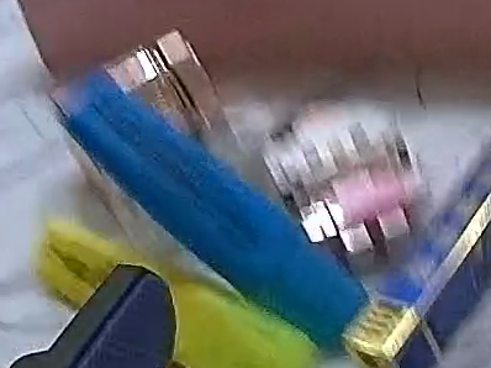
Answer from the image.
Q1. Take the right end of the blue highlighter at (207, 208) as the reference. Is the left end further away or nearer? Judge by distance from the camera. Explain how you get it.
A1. Ends: left (69, 80); right (353, 327)
Axis, right to left (right, down, forward): x=-0.76, y=-0.64, z=0.13
Result: Further away.

